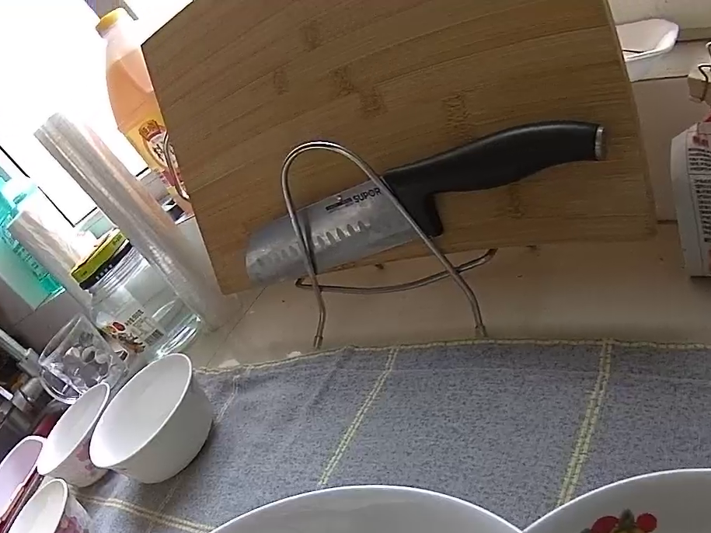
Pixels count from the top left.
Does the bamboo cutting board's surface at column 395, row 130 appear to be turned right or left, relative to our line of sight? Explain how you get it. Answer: Normal (right, down, forward): [-0.61, 0.26, -0.74]
Result: Left
